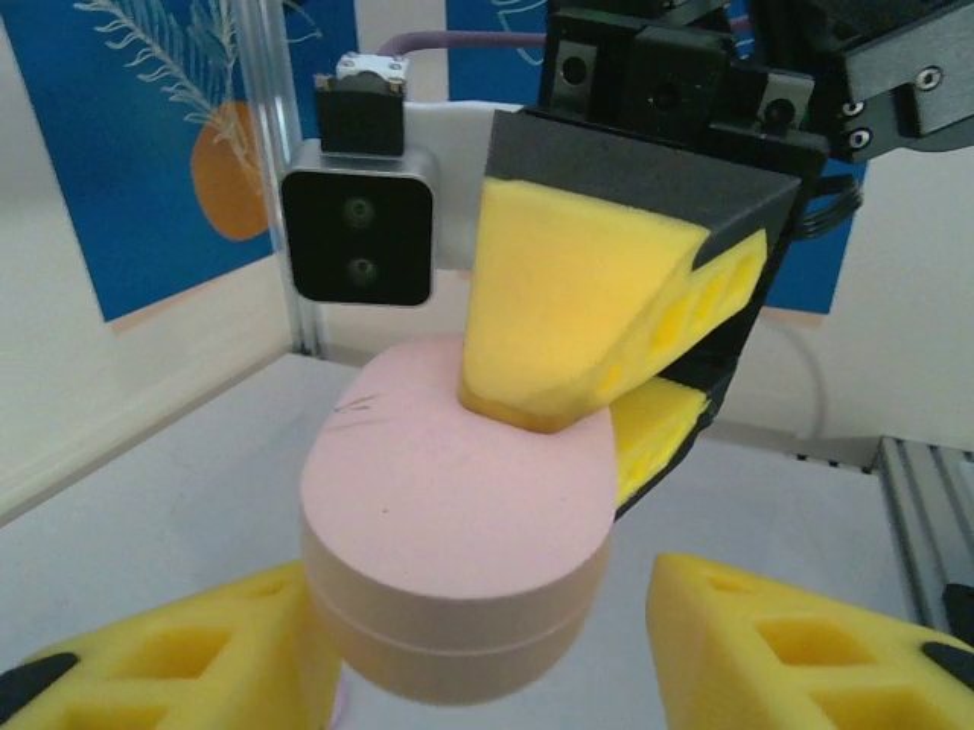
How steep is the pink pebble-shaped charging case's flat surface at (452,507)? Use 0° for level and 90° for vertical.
11 degrees
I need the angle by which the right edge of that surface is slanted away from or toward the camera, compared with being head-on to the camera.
away from the camera by 1 degree
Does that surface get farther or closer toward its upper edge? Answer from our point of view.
farther
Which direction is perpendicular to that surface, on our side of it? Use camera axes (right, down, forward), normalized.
[0.06, -0.79, -0.61]
